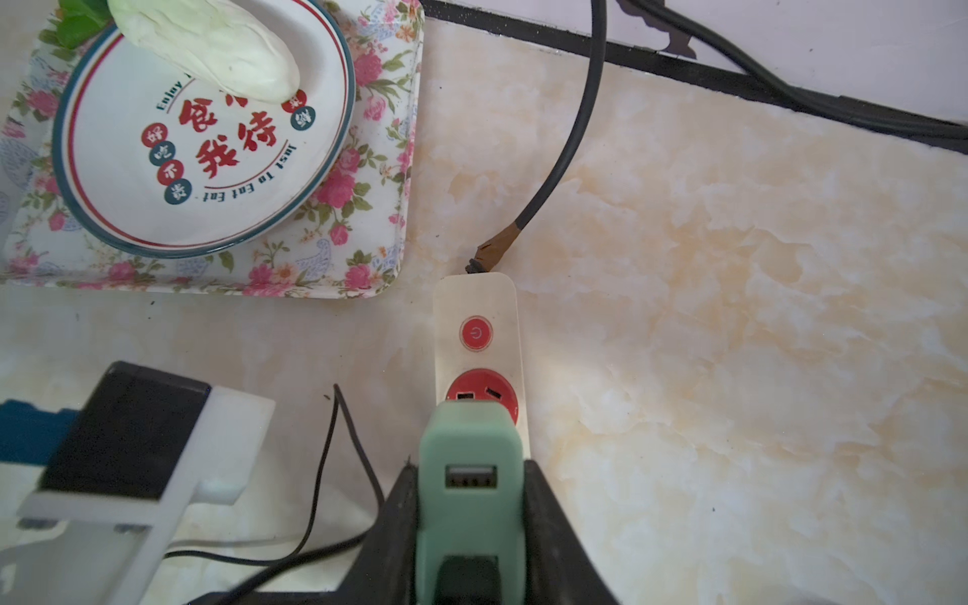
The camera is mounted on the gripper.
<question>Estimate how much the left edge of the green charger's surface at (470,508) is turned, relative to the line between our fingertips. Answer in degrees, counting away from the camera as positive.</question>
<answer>0</answer>
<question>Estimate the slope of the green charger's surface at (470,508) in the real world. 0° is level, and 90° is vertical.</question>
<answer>7°</answer>
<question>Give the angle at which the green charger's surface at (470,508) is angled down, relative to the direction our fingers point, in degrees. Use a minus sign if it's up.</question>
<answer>-34</answer>
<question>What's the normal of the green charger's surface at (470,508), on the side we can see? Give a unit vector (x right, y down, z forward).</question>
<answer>x=0.03, y=-0.09, z=-1.00</answer>
